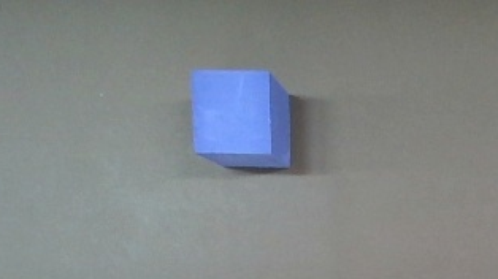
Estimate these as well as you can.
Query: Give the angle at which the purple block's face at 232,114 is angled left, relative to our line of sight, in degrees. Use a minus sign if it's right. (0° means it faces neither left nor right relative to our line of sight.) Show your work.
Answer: Normal (right, down, forward): [-0.26, 0.05, -0.96]
Result: 16
